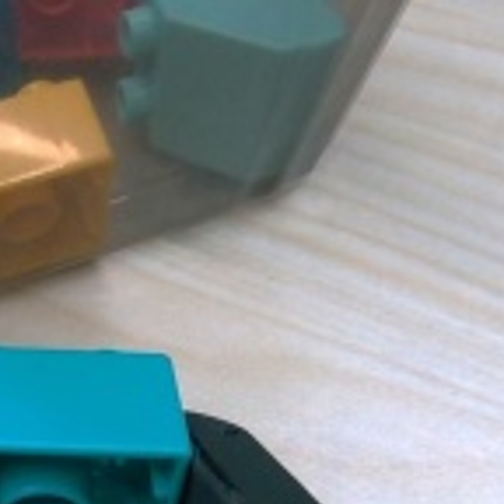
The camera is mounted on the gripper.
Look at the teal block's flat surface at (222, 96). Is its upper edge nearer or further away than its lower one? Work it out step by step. Normal (right, down, forward): x=0.46, y=0.78, z=-0.43
Result: Nearer.
